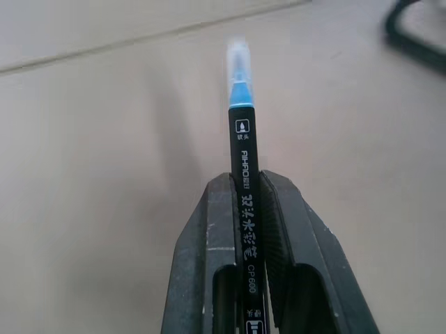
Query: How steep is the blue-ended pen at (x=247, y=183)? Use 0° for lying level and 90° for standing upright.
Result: 14°
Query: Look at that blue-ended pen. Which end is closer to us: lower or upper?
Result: Lower
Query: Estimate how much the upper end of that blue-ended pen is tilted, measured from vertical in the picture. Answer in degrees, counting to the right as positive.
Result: -4
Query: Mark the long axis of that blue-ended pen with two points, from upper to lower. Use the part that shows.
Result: (x=236, y=41) and (x=258, y=333)
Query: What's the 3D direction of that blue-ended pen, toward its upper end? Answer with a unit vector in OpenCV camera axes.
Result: (-0.05, -0.95, 0.30)
